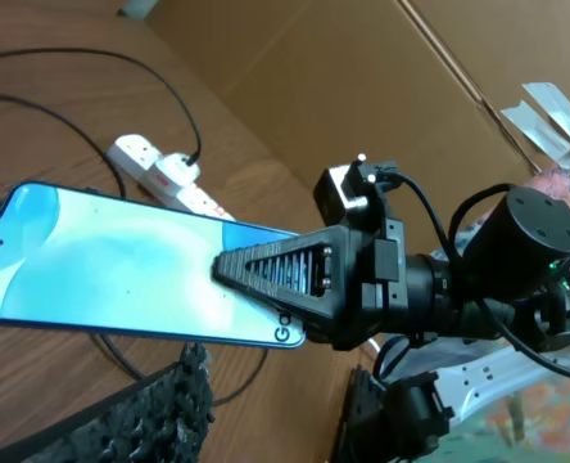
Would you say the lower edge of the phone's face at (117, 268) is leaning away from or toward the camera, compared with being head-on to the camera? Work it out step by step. Normal (right, down, forward): (0.24, -0.41, -0.88)
Result: Toward
